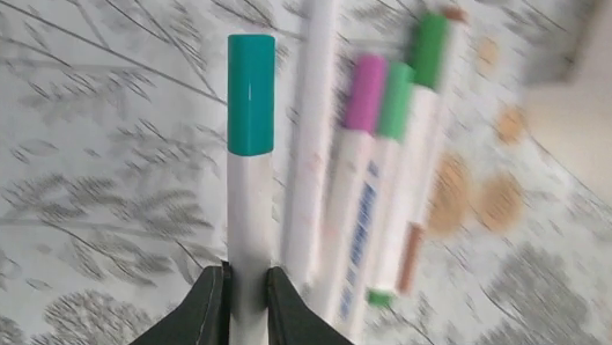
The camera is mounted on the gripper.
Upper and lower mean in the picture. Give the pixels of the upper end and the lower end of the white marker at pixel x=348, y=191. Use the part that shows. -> x=371, y=55 and x=324, y=323
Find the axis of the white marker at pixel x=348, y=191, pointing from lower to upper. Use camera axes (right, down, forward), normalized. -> [0.17, -0.99, 0.05]
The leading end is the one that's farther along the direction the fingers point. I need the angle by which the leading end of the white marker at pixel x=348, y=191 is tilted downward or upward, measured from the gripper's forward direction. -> upward by 43°
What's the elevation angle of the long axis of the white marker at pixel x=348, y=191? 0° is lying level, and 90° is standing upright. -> 2°
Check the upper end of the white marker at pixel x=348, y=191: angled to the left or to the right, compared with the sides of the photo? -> to the right
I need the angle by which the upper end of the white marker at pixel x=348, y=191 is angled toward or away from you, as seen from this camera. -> away from me by 1°
